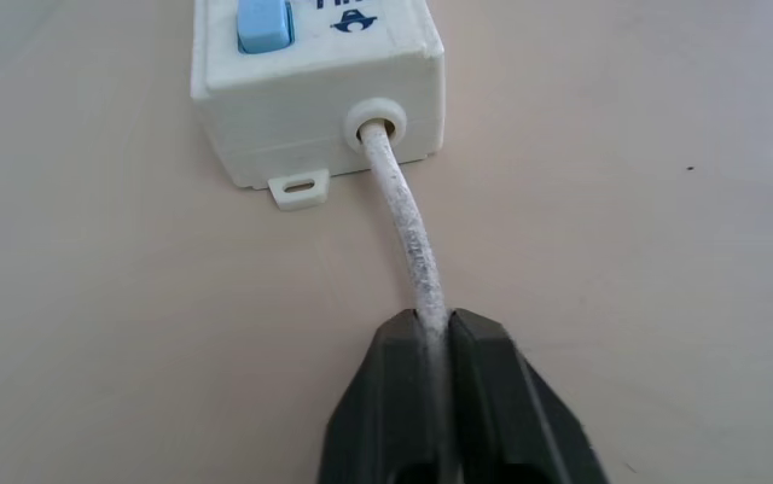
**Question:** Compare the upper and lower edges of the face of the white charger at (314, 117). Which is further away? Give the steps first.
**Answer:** Normal (right, down, forward): (0.13, 0.75, -0.65)
Result: Lower.

